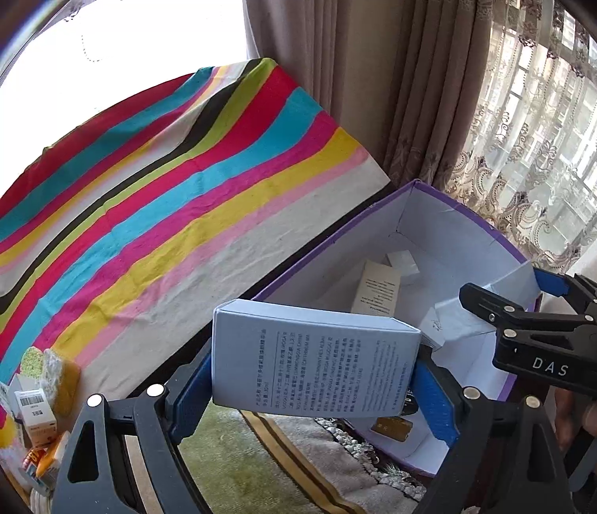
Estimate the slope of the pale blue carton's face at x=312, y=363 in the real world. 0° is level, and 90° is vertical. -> 34°
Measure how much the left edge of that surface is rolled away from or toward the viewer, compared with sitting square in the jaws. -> 4° toward
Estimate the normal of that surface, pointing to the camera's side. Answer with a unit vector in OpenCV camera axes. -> [0.03, -0.08, -1.00]
